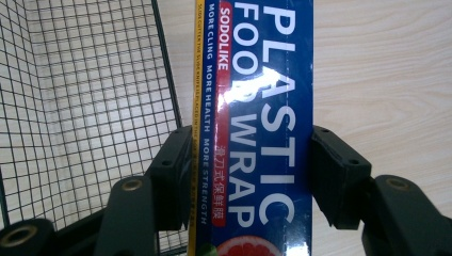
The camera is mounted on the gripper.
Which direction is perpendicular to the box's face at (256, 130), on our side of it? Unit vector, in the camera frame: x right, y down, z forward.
[0.17, -0.10, -0.98]

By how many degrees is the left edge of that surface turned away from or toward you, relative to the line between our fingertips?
Toward by 10°.

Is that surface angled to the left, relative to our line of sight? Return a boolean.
False

